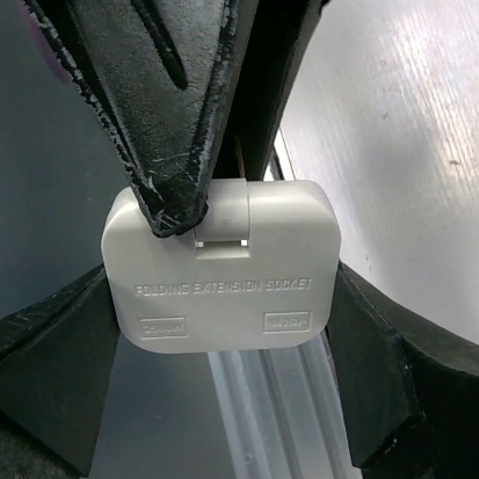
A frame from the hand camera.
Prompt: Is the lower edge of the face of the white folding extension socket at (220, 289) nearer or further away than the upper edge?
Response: Further away.

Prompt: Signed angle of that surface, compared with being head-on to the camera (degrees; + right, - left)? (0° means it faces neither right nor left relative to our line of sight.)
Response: -2

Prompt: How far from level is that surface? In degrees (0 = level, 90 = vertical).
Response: 43 deg.

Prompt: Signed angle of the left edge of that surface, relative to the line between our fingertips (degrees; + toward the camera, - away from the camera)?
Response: 1

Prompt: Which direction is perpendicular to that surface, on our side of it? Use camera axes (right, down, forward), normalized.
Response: [0.00, 0.57, -0.82]

